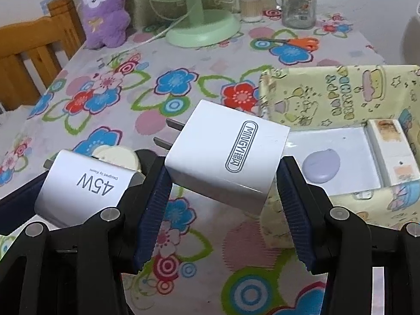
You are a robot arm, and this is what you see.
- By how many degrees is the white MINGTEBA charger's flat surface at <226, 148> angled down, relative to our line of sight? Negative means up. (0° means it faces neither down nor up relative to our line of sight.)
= -28
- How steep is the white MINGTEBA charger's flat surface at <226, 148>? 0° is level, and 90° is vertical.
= 13°
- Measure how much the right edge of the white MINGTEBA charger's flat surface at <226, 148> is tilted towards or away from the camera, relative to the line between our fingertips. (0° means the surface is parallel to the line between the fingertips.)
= 1° towards
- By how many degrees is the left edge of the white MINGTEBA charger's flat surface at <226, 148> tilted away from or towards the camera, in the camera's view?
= 1° away
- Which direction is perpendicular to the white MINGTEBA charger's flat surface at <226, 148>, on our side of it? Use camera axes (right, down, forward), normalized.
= [-0.07, -0.45, -0.89]
